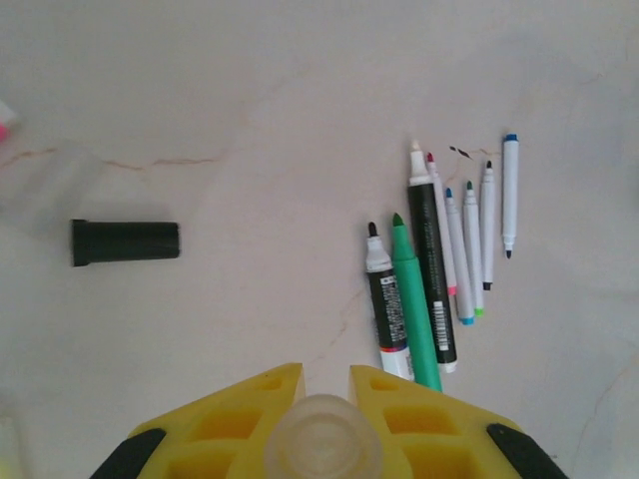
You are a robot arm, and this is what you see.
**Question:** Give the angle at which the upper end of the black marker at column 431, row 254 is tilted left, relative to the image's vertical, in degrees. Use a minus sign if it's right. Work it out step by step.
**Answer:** Ends: upper column 413, row 142; lower column 449, row 371
Result: 9

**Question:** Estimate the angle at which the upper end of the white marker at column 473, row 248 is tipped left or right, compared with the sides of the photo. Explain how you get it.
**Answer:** Ends: upper column 467, row 181; lower column 479, row 316
Result: 5 degrees left

